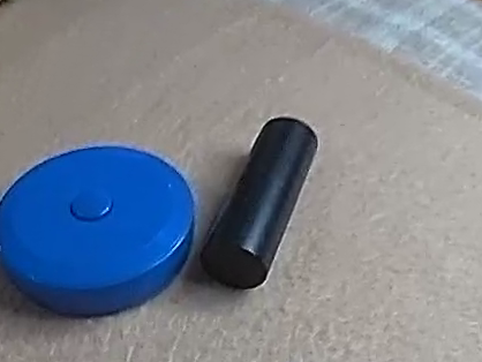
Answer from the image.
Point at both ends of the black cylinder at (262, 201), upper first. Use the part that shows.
(298, 120) and (227, 284)
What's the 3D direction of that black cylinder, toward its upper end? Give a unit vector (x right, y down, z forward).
[0.30, -0.68, 0.67]
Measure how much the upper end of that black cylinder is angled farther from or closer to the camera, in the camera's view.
42 degrees farther
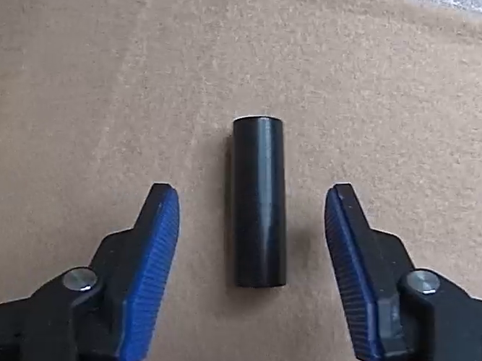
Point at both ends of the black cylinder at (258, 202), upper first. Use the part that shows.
(255, 117) and (261, 287)
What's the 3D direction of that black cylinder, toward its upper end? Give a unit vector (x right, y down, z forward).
[-0.03, -0.99, 0.11]
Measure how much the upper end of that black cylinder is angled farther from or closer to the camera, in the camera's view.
3 degrees farther
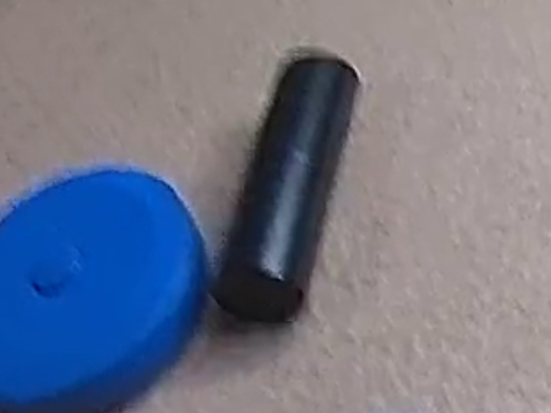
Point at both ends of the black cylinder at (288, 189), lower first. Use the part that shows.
(251, 328) and (330, 52)
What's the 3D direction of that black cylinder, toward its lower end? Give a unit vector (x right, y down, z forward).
[-0.21, 0.80, -0.56]
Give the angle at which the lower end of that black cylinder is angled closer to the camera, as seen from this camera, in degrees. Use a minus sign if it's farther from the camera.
36
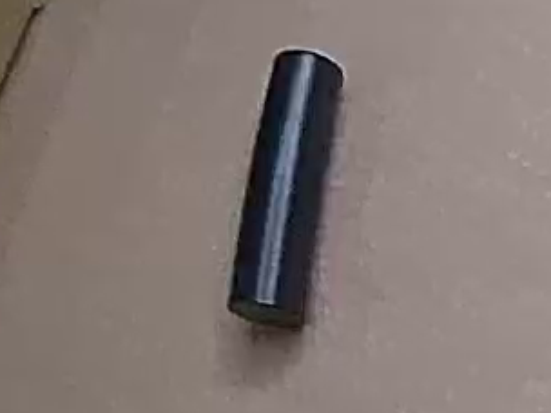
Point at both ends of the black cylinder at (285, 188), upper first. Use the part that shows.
(313, 52) and (266, 325)
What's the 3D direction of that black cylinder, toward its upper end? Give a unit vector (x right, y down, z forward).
[0.19, -0.92, 0.34]
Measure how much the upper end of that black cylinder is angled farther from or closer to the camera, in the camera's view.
21 degrees farther
